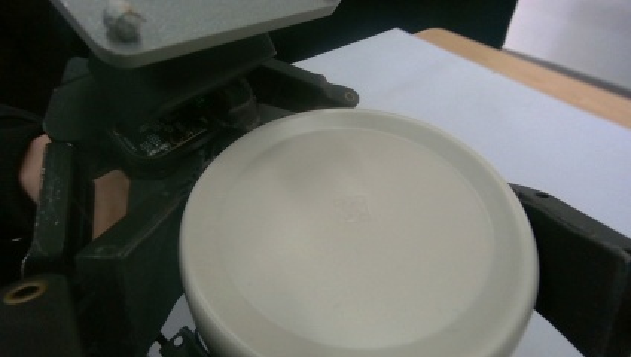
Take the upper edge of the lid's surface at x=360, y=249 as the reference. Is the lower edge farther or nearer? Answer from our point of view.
nearer

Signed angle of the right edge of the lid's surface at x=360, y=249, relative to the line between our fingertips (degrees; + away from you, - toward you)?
1

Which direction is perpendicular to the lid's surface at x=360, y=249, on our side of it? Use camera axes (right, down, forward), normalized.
(0.03, -0.67, -0.74)

